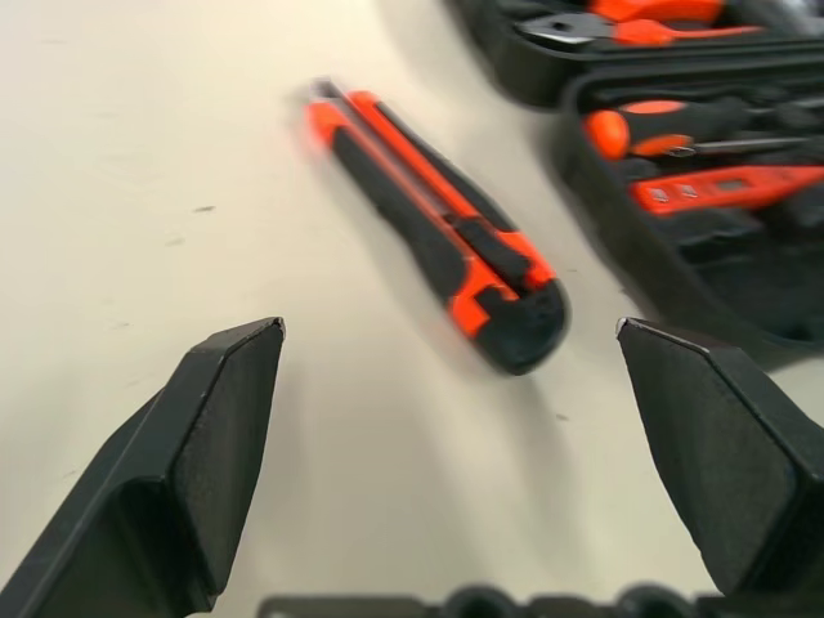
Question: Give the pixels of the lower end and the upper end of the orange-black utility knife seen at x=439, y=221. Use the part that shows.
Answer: x=549, y=355 and x=322, y=78

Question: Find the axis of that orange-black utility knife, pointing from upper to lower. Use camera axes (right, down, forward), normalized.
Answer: [0.52, 0.74, -0.42]

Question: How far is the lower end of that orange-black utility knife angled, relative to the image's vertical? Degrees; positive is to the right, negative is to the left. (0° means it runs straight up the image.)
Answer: 39

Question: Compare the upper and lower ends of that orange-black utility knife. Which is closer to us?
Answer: Lower

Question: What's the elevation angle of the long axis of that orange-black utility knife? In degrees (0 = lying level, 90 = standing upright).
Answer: 2°

